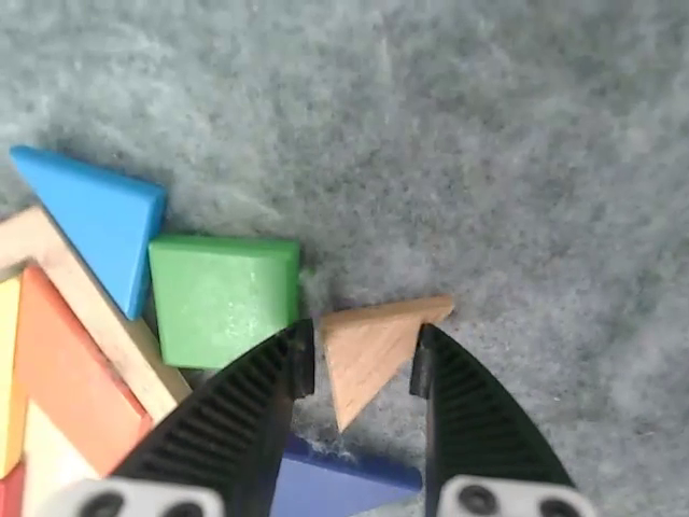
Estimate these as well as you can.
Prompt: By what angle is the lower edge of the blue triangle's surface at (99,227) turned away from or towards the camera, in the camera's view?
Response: 22° away from the camera.

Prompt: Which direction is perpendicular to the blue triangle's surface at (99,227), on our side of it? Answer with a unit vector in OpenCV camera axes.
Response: [-0.07, 0.38, -0.92]

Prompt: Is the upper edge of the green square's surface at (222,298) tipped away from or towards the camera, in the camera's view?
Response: Towards the camera.

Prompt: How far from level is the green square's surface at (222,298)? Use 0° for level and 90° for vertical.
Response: 1°.

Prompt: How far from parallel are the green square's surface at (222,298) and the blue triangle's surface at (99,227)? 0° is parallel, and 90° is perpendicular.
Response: 2°.

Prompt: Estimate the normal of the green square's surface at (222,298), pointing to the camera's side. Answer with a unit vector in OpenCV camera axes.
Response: [-0.04, 0.40, -0.92]

